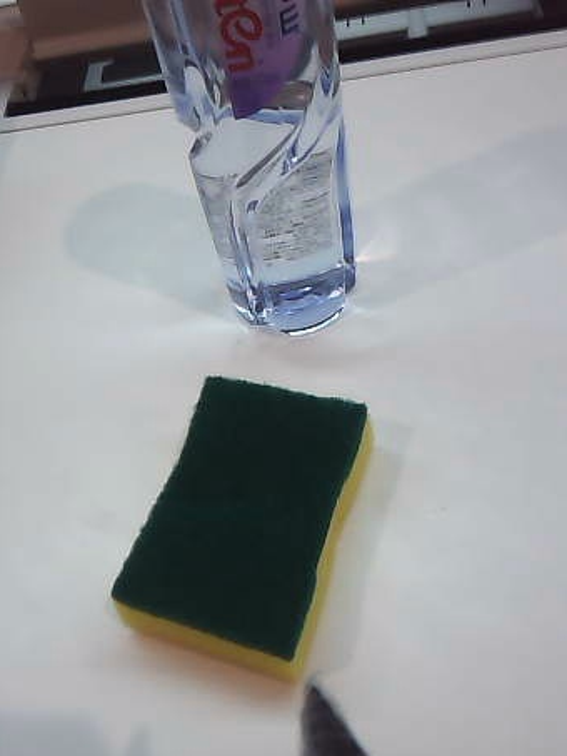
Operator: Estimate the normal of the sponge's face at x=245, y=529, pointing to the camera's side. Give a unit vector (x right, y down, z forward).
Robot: [-0.13, -0.56, -0.82]
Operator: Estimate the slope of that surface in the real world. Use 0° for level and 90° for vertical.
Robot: 1 deg.
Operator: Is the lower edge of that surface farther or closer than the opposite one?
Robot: Closer.
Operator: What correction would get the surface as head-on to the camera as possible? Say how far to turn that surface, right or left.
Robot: Turn it right by 10 deg.
